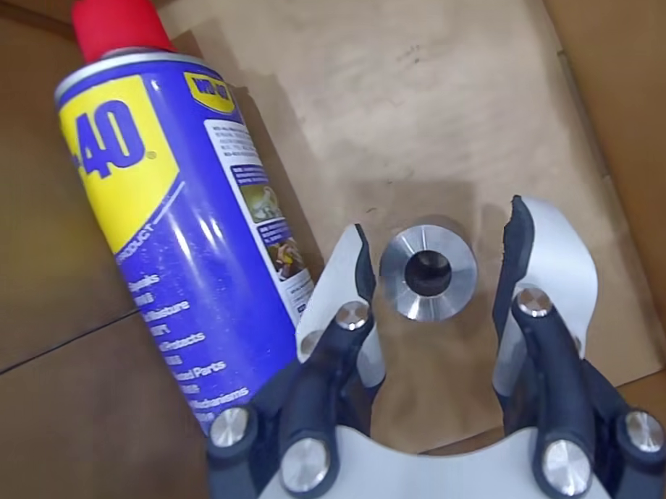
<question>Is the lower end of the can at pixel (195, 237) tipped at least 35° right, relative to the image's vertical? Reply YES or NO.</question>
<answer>NO</answer>
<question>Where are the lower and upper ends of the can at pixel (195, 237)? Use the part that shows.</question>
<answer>(263, 397) and (126, 52)</answer>
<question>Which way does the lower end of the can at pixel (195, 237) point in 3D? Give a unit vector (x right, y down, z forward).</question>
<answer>[0.35, 0.94, 0.05]</answer>
